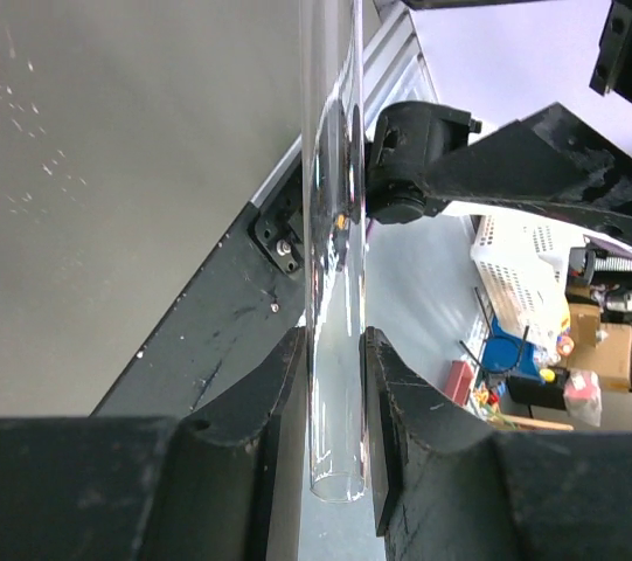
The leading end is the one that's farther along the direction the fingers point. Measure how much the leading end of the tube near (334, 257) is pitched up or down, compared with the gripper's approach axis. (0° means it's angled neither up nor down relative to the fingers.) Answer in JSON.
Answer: {"direction": "up", "degrees": 41}
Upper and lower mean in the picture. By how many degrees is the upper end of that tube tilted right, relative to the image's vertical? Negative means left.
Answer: 0
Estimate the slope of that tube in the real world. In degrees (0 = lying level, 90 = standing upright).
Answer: 0 degrees
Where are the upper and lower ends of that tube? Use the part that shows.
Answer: (332, 0) and (336, 502)
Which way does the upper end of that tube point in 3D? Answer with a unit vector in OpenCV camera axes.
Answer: (-0.01, -1.00, -0.02)
